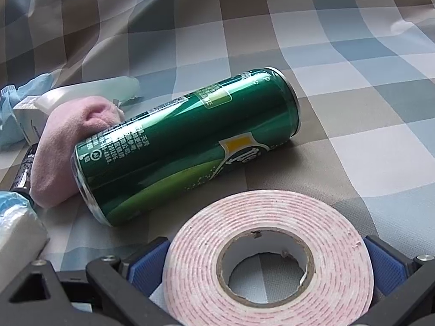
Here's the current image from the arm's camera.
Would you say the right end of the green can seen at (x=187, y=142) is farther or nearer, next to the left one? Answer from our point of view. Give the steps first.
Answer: Ends: right (x=294, y=91); left (x=83, y=197)
Axis, left to right (right, down, forward): x=0.86, y=-0.46, z=0.24
Result: Farther
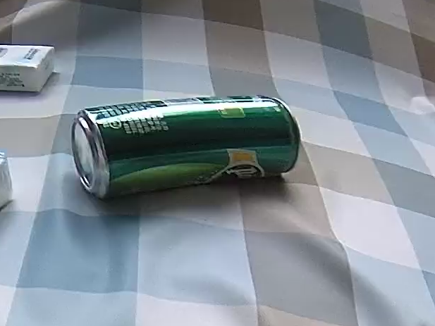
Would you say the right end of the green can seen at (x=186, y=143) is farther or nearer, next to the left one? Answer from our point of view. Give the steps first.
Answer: Ends: right (x=299, y=131); left (x=74, y=163)
Axis, left to right (right, down, forward): x=0.86, y=-0.17, z=0.48
Result: Farther
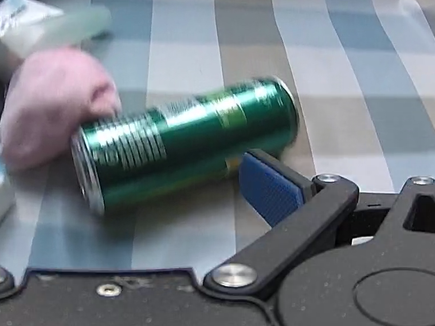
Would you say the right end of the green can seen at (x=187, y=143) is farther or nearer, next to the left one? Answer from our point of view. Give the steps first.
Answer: Ends: right (x=294, y=99); left (x=78, y=183)
Axis, left to right (right, down, forward): x=0.85, y=-0.36, z=0.38
Result: Farther
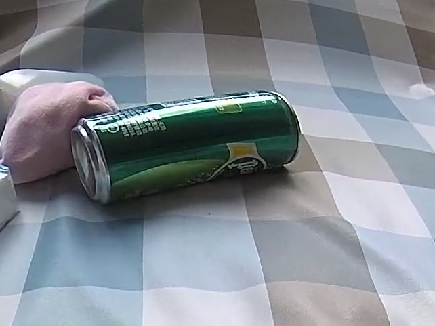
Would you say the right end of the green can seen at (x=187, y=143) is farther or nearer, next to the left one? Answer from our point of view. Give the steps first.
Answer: Ends: right (x=299, y=127); left (x=76, y=167)
Axis, left to right (right, down, forward): x=0.86, y=-0.19, z=0.46
Result: Farther
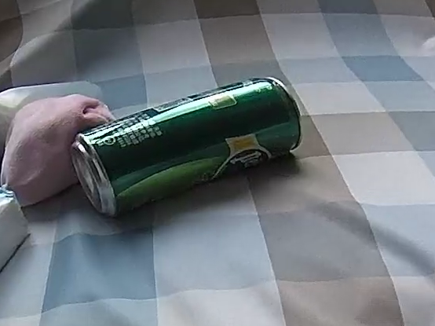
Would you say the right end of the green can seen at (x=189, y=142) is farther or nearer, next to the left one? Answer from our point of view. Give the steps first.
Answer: Ends: right (x=298, y=107); left (x=80, y=184)
Axis, left to right (right, down, forward): x=0.85, y=-0.34, z=0.40
Result: Farther
